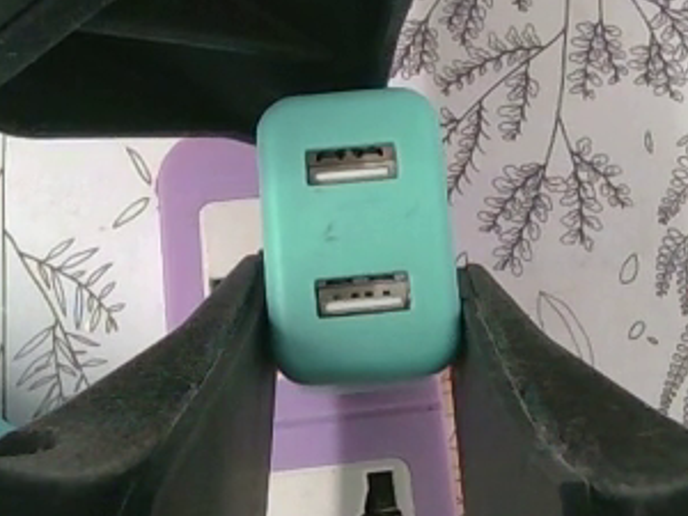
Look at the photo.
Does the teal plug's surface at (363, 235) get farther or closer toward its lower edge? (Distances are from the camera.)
Closer
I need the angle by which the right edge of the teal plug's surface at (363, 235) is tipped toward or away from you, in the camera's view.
Toward by 3 degrees
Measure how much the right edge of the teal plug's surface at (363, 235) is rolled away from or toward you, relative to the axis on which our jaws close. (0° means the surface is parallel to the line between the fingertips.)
Toward by 2 degrees
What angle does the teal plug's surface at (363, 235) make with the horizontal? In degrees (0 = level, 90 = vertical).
3 degrees
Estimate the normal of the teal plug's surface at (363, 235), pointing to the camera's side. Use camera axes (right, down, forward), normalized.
(-0.07, -0.16, -0.98)
